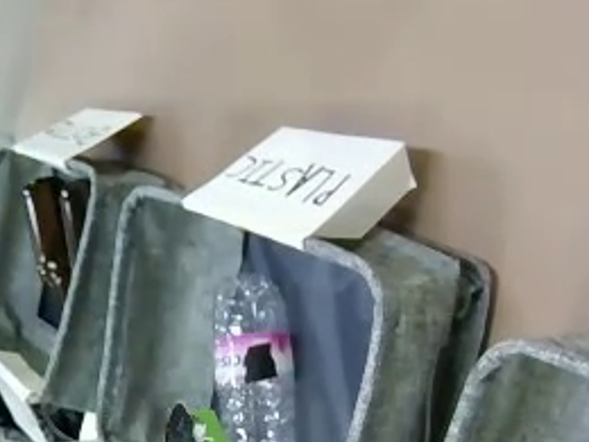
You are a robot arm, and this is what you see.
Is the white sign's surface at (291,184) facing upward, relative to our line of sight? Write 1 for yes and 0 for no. 1
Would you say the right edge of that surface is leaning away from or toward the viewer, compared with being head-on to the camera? toward the viewer
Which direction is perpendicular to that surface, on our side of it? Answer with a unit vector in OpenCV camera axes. [-0.35, -0.80, -0.49]
